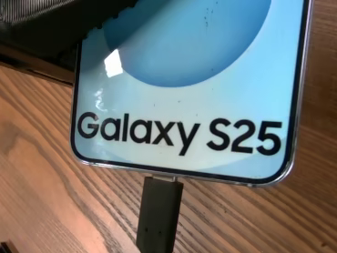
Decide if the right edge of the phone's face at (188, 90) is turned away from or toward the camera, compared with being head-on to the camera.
Toward
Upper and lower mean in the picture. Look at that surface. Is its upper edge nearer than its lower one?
No
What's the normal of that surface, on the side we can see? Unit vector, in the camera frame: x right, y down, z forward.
x=-0.36, y=-0.10, z=-0.93
